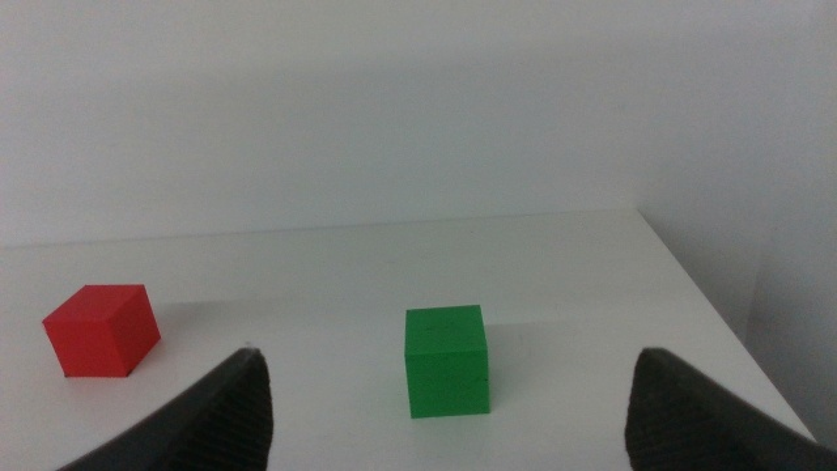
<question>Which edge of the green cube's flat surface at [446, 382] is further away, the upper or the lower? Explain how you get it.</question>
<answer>Normal (right, down, forward): x=-0.02, y=0.43, z=-0.90
Result: The lower edge</answer>
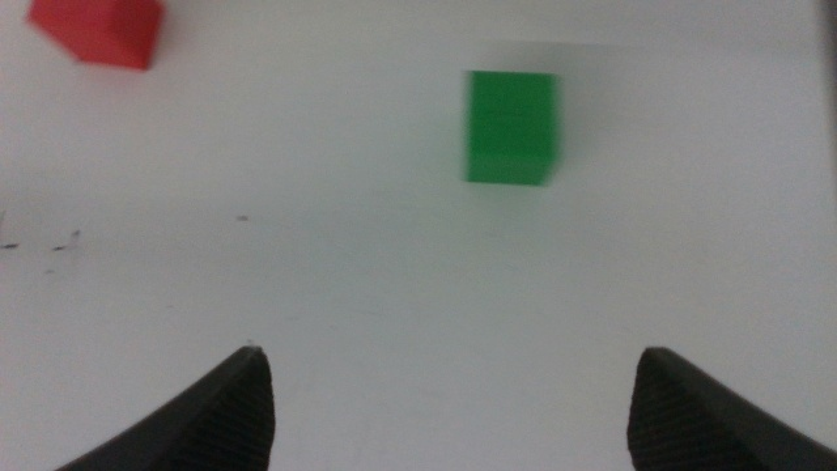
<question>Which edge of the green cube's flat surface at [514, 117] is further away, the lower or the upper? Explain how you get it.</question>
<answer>Normal (right, down, forward): x=-0.02, y=-0.17, z=-0.99
Result: The upper edge</answer>
